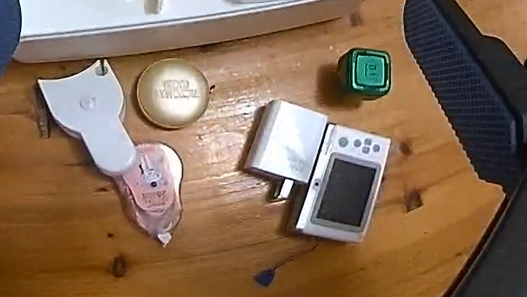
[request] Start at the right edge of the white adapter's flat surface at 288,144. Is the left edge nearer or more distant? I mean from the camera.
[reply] Nearer
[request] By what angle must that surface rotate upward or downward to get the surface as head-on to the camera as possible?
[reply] Turn it down by 6 degrees
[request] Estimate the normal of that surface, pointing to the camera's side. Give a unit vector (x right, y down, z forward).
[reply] x=0.28, y=-0.08, z=-0.96
